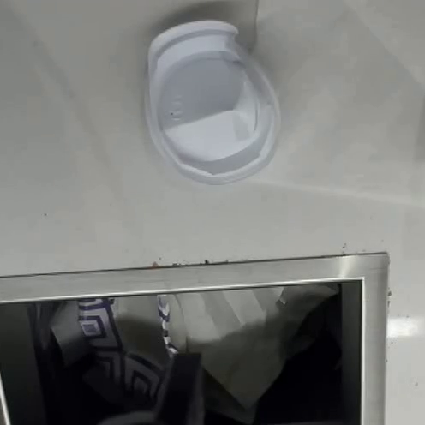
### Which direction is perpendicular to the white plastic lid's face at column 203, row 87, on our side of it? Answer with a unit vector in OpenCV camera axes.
[-0.11, 0.07, -0.99]

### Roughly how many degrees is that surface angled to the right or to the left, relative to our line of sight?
To the left by 7 degrees

